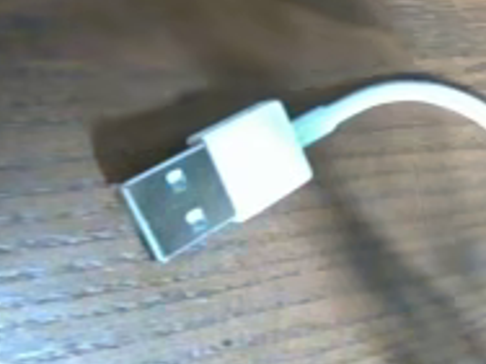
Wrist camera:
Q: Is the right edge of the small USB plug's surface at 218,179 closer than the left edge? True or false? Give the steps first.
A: Normal (right, down, forward): [0.46, 0.26, -0.85]
Result: false
